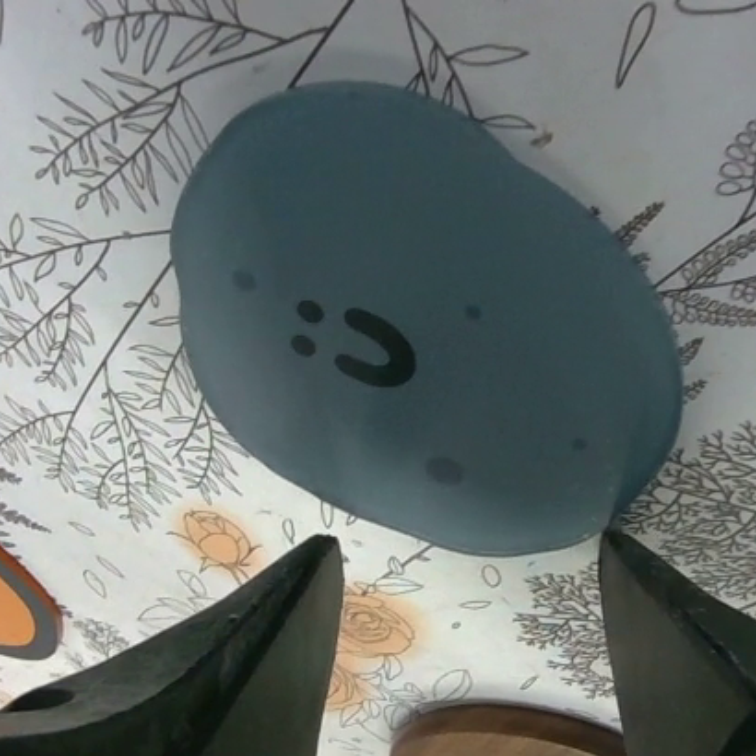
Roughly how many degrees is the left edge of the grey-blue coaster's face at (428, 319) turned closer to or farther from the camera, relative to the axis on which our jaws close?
farther from the camera by 14 degrees
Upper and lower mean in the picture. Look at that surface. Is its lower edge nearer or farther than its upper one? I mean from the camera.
farther
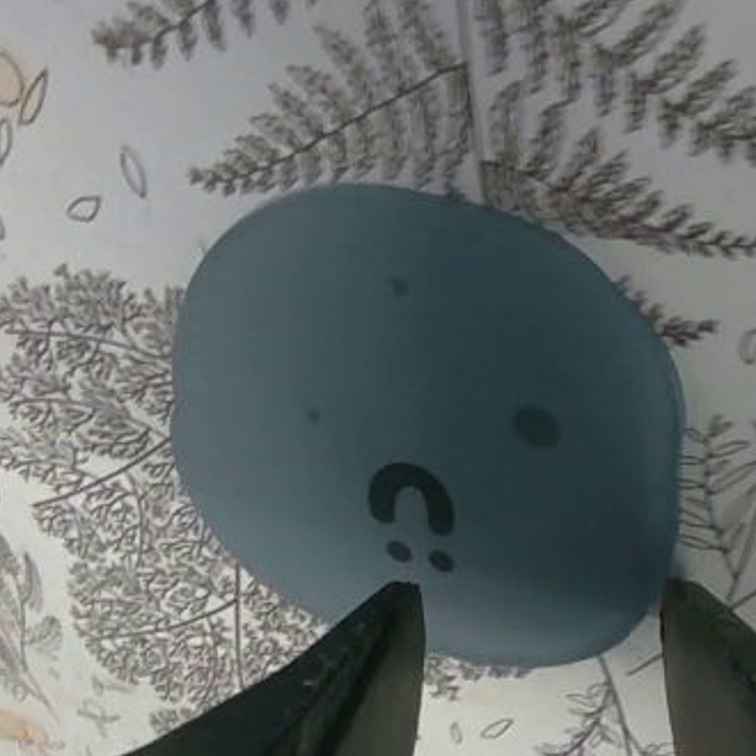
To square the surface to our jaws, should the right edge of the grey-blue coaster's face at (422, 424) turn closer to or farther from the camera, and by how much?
turn it farther from the camera by 19 degrees
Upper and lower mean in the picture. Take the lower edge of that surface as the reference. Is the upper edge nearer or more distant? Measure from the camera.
nearer
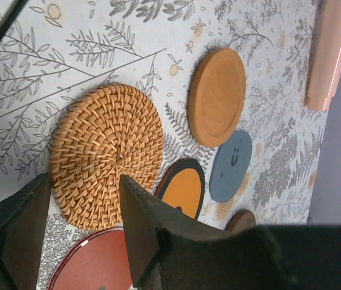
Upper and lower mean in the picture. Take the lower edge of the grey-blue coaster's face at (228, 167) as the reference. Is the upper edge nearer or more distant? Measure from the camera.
nearer
